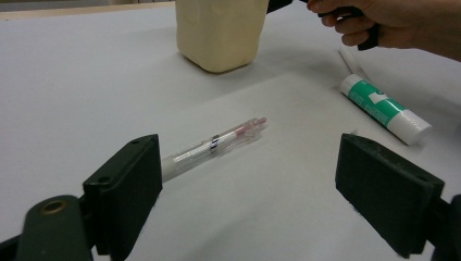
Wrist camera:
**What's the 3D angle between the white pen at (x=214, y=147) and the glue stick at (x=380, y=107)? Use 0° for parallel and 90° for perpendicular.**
78 degrees

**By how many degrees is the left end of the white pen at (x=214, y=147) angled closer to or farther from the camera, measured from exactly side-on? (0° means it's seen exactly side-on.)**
27 degrees closer

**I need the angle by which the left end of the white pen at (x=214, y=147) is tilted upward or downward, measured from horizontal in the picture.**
24 degrees down

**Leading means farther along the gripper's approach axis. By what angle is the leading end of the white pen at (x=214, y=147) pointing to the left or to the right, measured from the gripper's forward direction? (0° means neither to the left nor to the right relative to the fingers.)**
53 degrees right

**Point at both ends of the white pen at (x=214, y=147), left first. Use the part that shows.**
(x=159, y=172) and (x=267, y=123)

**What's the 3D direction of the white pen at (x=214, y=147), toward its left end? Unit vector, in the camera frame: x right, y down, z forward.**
x=-0.79, y=0.34, z=-0.51

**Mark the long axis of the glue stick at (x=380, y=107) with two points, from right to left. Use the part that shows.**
(x=422, y=137) and (x=343, y=80)

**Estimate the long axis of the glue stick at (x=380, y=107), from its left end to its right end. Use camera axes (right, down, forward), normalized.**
x=0.42, y=0.65, z=-0.63

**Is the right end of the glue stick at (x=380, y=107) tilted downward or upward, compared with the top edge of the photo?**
Down

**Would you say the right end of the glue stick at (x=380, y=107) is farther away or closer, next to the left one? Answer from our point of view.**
Closer

